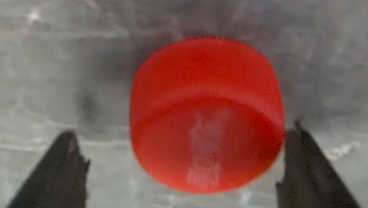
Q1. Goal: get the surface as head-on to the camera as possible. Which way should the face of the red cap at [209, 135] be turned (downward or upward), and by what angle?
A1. turn it up by 49°

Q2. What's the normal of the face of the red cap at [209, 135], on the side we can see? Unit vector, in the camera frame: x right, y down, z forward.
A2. [0.04, 0.72, -0.70]

